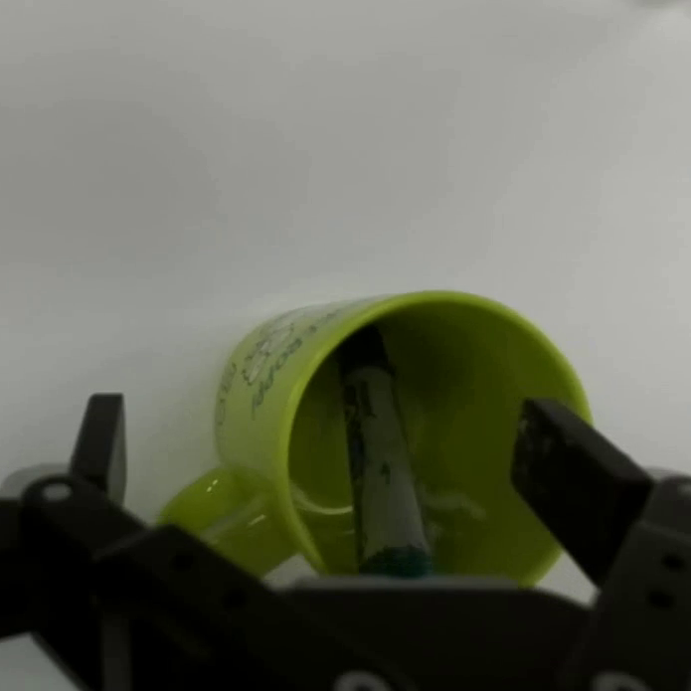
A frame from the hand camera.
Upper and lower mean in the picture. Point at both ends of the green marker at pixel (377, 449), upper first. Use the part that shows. (358, 328) and (398, 578)
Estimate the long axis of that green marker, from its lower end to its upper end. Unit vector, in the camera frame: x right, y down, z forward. [-0.07, -0.56, 0.83]
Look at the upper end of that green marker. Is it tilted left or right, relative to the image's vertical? left
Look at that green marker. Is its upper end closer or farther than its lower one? farther
